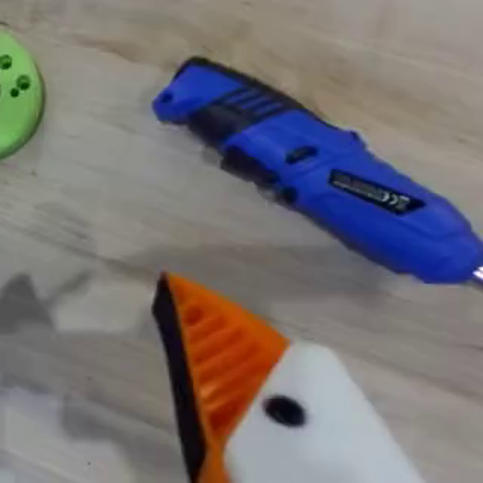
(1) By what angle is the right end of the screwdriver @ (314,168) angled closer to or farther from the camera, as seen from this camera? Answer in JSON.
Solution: {"direction": "farther", "degrees": 1}
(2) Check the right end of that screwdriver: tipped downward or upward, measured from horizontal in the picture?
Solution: down
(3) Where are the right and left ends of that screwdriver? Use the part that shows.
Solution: (482,282) and (174,73)
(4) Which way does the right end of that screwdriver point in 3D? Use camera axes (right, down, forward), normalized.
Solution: [0.77, 0.63, 0.00]
